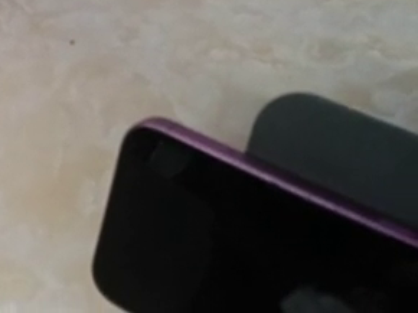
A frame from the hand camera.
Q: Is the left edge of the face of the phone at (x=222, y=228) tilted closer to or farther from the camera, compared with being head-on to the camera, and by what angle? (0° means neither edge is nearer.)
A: 26° farther from the camera.
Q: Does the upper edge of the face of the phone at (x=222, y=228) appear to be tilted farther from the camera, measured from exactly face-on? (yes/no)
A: No.
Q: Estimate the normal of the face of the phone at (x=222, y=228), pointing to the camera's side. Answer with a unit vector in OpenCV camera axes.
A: x=-0.41, y=0.35, z=-0.84
